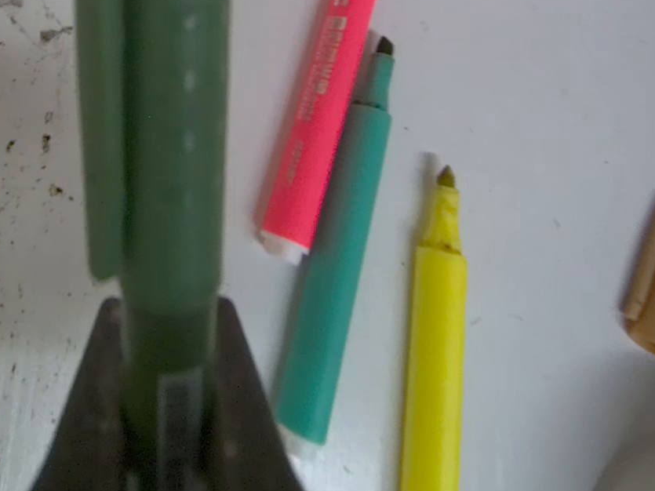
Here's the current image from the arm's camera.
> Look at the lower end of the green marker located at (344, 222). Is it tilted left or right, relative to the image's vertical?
left
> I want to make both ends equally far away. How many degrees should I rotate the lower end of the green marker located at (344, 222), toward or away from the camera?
turn it 5° away from the camera
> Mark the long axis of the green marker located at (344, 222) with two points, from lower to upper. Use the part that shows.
(297, 437) and (384, 37)
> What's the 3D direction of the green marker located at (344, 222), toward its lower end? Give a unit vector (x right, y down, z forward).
x=-0.28, y=0.96, z=-0.03
